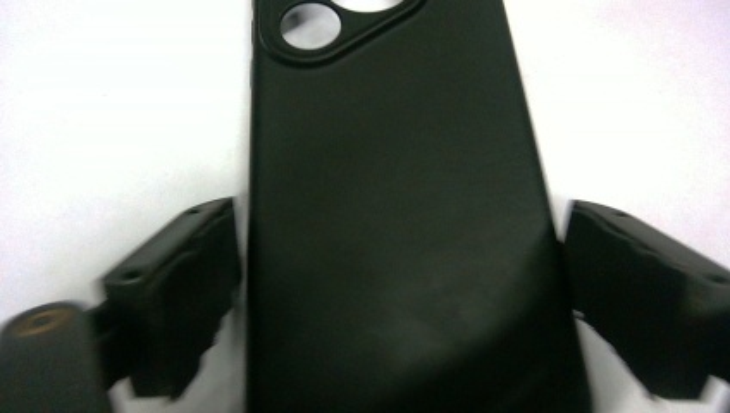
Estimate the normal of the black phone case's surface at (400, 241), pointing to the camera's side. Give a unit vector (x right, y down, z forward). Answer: [0.04, -0.27, -0.96]
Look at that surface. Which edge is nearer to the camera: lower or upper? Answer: lower
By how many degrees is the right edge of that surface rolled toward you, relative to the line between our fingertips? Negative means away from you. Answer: -2
